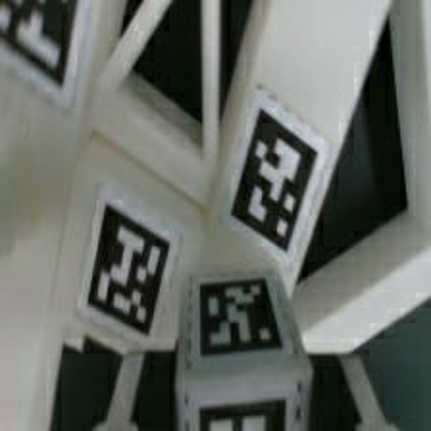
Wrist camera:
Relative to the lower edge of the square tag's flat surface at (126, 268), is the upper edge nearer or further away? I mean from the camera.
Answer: Nearer.
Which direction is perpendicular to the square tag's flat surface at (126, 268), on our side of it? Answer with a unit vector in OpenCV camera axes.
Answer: x=0.07, y=0.35, z=-0.93
